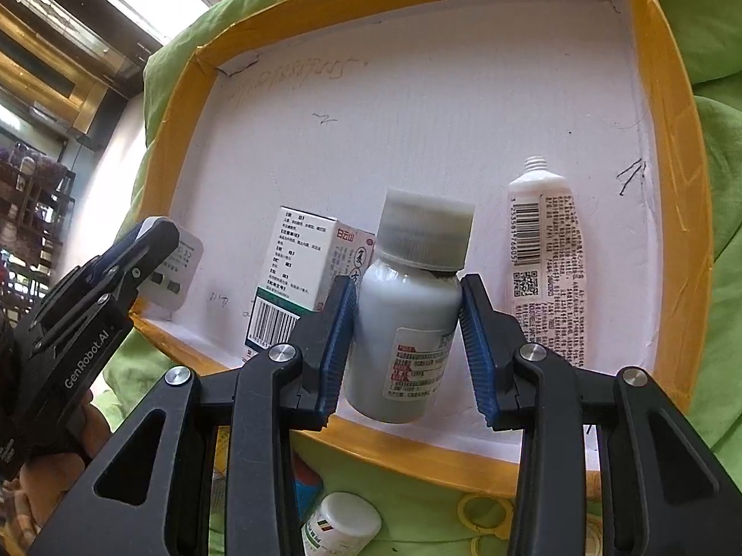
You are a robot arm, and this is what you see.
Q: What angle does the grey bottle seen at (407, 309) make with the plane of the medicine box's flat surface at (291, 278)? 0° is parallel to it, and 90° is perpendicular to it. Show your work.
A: Ends: lower (381, 422); upper (432, 195)
Axis, upper to lower (right, down, forward): (-0.20, 0.96, 0.19)
Other normal: (-0.48, -0.08, -0.87)
Result: 8 degrees
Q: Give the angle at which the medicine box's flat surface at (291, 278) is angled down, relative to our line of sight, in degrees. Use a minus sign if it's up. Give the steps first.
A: Normal (right, down, forward): (-0.48, -0.08, -0.87)
Result: -7
